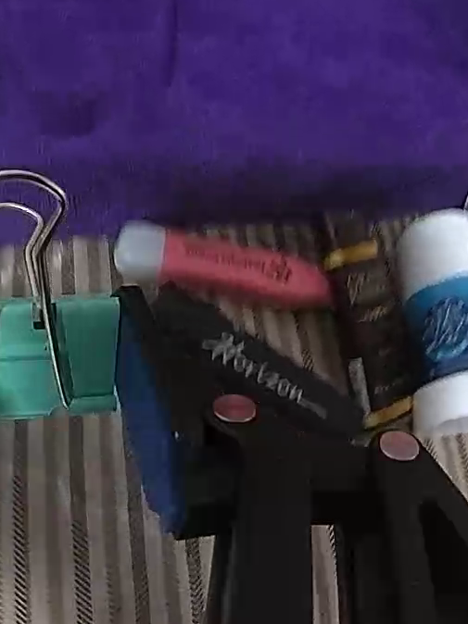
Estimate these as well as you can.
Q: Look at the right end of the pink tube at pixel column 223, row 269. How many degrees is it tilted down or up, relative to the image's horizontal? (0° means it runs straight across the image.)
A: 11° down
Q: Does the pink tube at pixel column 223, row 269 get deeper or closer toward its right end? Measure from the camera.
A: deeper
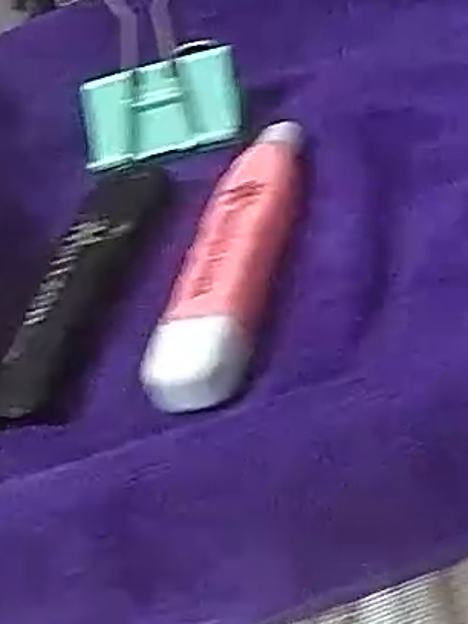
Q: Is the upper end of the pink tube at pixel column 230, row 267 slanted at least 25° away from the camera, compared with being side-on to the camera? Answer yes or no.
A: yes
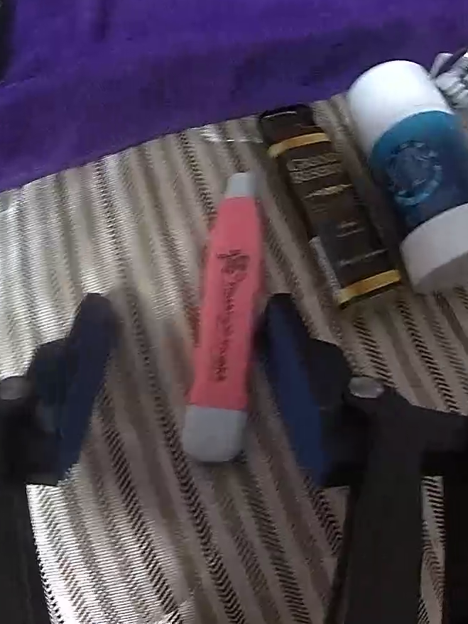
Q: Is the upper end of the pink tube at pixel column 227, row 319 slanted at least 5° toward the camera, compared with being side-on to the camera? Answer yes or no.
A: no
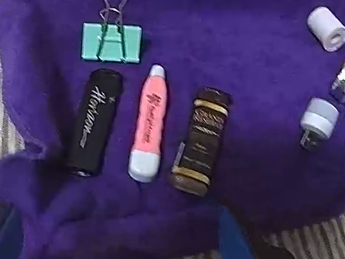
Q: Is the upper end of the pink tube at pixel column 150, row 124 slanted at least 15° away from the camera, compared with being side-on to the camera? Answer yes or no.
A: yes
